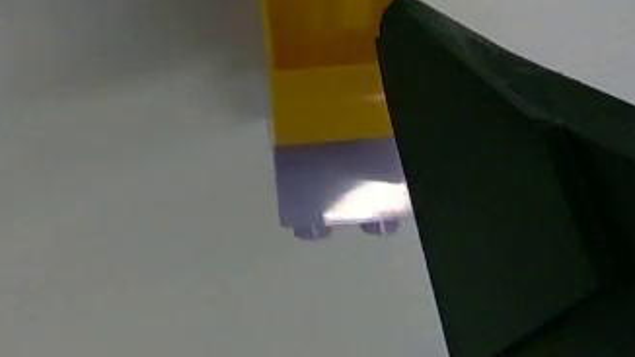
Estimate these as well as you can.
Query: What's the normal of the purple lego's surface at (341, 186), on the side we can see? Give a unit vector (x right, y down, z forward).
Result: (0.09, 0.68, -0.73)
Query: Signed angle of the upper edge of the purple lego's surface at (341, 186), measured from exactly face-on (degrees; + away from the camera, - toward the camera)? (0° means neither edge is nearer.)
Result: -44
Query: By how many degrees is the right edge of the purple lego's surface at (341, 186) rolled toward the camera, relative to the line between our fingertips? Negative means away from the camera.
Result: 3
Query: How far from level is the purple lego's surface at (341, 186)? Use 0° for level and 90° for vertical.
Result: 3°
